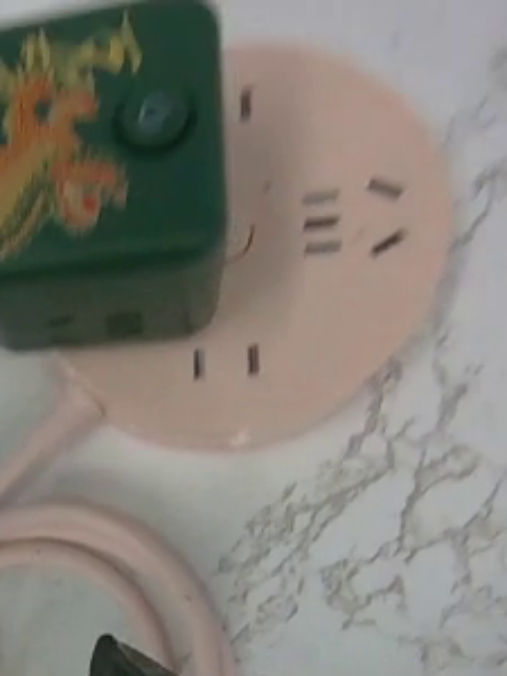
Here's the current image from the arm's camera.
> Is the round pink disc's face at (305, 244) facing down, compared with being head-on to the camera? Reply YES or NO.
NO
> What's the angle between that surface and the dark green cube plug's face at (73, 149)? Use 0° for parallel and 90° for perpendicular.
1°
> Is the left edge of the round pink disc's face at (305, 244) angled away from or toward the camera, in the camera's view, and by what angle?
toward by 8°
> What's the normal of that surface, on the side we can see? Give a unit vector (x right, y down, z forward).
[0.09, -0.27, -0.96]
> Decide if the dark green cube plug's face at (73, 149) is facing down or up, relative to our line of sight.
up
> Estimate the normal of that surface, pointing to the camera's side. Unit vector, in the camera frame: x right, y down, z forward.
[0.08, -0.27, -0.96]
